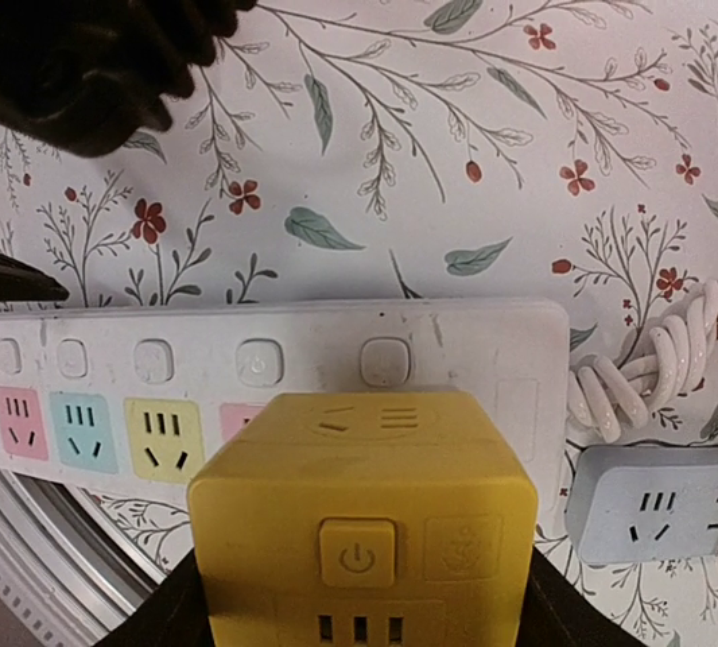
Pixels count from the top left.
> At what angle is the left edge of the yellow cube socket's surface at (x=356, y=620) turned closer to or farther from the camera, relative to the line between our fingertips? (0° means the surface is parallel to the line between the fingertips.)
Farther by 4 degrees
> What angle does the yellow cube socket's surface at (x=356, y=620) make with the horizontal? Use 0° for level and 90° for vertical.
6 degrees
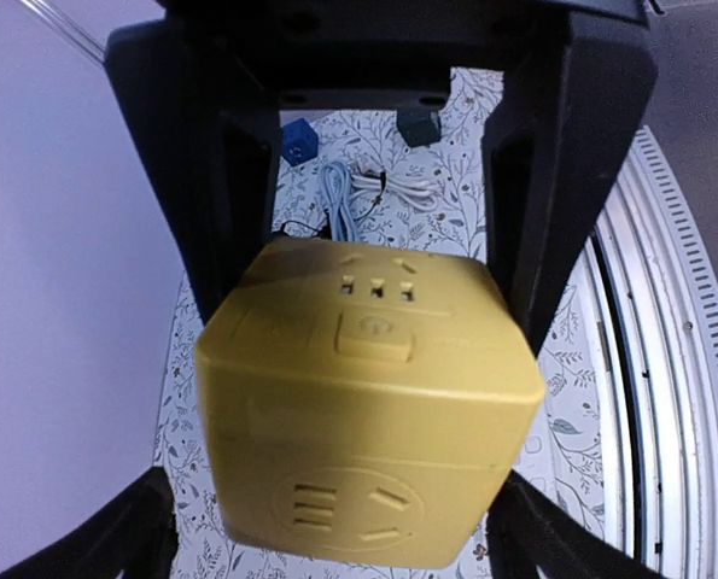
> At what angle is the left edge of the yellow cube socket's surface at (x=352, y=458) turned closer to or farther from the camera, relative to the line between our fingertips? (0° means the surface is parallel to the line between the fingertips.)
Farther by 7 degrees
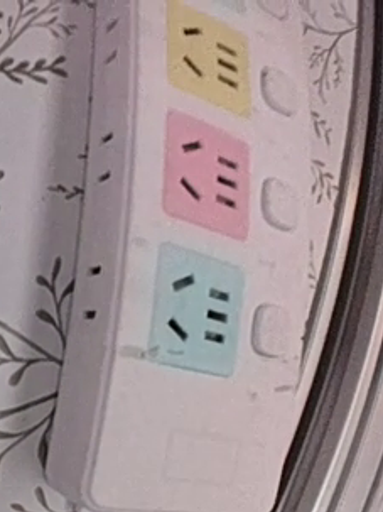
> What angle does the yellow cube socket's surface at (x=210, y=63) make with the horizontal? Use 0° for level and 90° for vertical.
0 degrees
